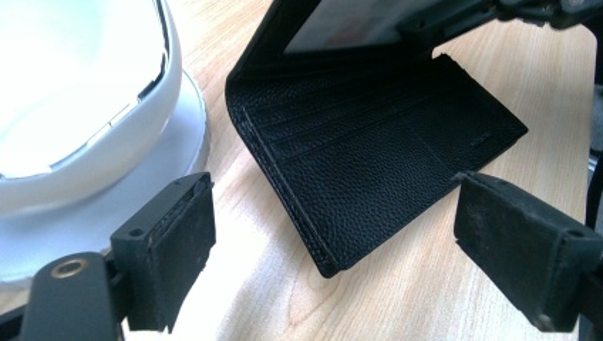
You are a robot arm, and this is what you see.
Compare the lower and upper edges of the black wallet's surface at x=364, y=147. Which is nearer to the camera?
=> The lower edge.
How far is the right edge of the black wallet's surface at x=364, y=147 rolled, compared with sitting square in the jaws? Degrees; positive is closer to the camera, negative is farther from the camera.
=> -17
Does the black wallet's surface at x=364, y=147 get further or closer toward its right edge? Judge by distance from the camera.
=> Further.
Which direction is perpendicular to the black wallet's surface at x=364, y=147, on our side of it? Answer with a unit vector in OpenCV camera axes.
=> [0.30, -0.45, -0.84]
